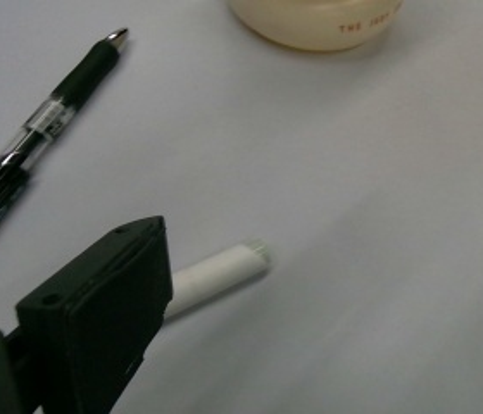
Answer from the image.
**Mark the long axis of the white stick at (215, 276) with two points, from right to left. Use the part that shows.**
(267, 249) and (159, 305)

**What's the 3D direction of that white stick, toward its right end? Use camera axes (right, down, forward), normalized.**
[0.89, -0.42, 0.19]

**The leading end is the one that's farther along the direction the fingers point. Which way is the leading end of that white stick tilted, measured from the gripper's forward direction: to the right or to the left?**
right

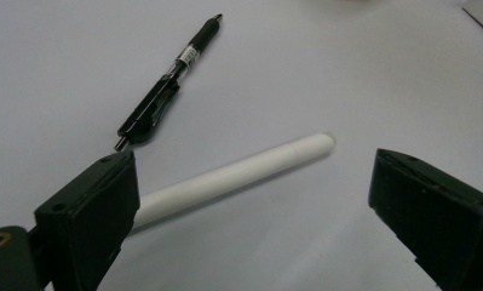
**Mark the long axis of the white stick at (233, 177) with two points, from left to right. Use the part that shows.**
(130, 216) and (334, 138)

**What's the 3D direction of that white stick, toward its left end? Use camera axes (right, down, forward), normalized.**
[-0.89, 0.31, -0.35]

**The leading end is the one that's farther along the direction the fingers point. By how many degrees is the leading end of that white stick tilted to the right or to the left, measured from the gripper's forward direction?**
right by 68 degrees

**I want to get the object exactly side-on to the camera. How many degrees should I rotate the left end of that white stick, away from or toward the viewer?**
turn it away from the viewer by 19 degrees

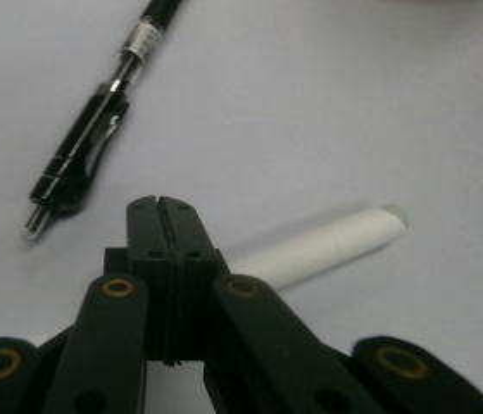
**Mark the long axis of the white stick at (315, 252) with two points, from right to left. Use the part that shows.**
(408, 216) and (236, 282)

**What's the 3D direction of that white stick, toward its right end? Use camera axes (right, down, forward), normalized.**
[0.85, -0.31, 0.43]

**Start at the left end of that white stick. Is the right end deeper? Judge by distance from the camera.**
yes

